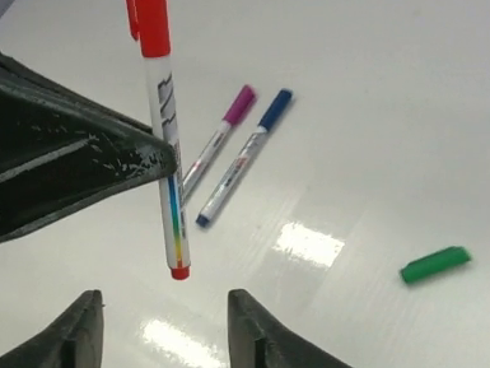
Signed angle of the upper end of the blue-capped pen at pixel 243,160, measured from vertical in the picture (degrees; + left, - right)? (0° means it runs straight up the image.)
-33

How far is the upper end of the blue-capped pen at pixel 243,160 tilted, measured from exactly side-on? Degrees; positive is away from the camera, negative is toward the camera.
21

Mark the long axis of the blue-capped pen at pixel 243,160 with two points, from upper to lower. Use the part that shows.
289,89 and 200,226

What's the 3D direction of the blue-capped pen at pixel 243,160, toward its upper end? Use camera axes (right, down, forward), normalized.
[0.51, -0.80, 0.32]

